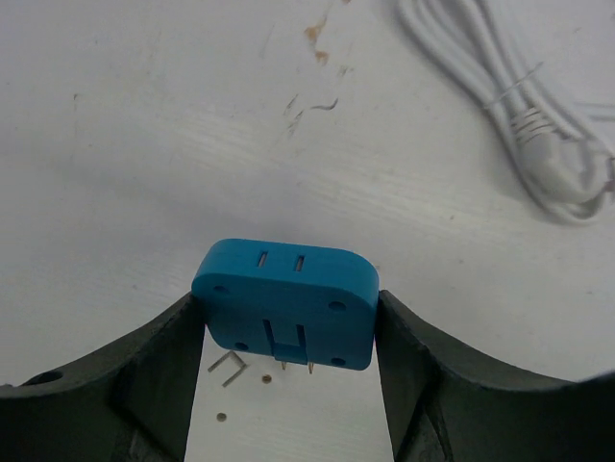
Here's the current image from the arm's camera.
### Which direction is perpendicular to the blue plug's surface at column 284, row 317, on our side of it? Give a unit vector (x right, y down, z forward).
[-0.19, 0.67, -0.72]

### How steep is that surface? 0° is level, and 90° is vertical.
39 degrees

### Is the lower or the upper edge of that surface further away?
lower

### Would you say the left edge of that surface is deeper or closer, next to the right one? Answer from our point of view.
deeper

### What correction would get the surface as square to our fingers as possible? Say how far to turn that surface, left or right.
turn it right by 11 degrees

